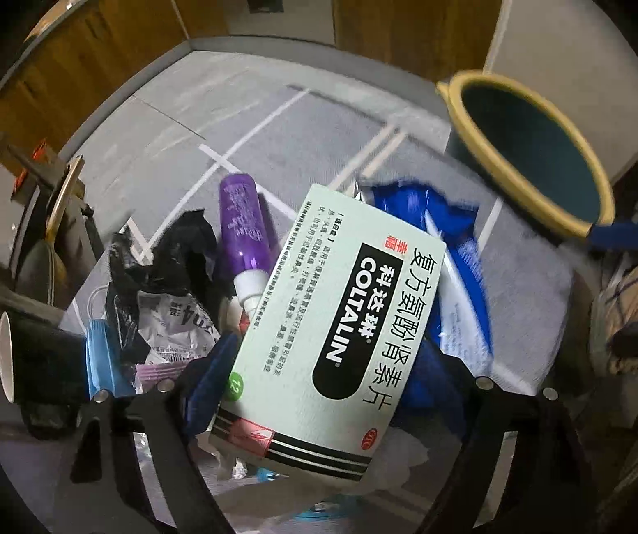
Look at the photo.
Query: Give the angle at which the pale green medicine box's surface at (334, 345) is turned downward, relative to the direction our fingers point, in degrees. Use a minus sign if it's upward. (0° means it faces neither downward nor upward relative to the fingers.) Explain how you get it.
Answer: Normal (right, down, forward): [0.07, -0.23, -0.97]
Fingers: [0.01, -0.26, 0.97]
Result: -28
